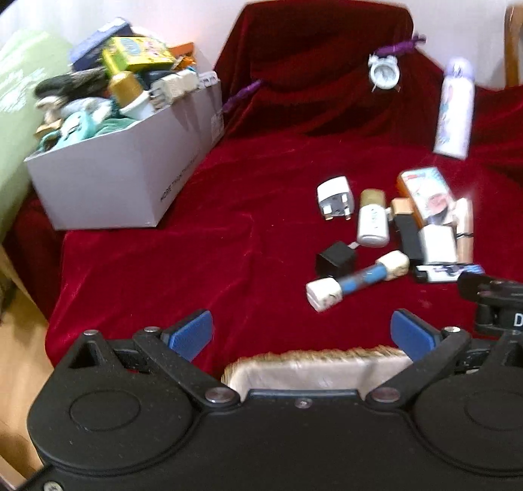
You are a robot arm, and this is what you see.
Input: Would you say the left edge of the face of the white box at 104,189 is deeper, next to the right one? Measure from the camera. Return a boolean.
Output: True
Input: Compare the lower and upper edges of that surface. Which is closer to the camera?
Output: The upper edge.
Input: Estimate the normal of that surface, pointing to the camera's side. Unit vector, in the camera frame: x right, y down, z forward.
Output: (-0.09, 0.69, -0.72)
